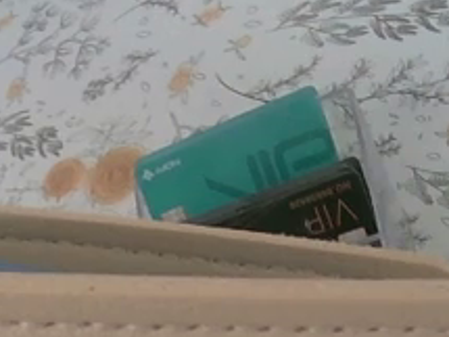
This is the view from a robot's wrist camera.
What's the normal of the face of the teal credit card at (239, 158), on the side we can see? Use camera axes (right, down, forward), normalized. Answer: x=-0.32, y=-0.01, z=-0.95
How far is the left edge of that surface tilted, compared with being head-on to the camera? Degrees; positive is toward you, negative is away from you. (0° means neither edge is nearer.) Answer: -18
